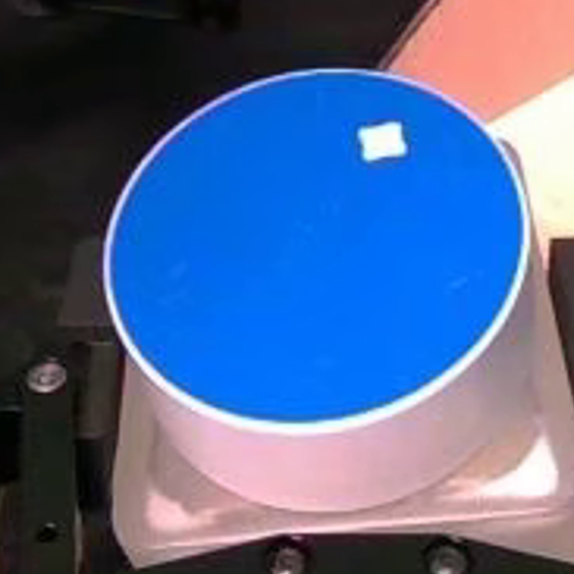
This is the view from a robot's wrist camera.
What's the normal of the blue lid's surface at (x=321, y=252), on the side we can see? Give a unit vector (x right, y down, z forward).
(-0.16, -0.58, -0.80)

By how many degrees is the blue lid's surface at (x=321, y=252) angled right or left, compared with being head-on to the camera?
10° left

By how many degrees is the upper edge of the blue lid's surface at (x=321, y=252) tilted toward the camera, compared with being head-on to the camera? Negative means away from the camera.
-37

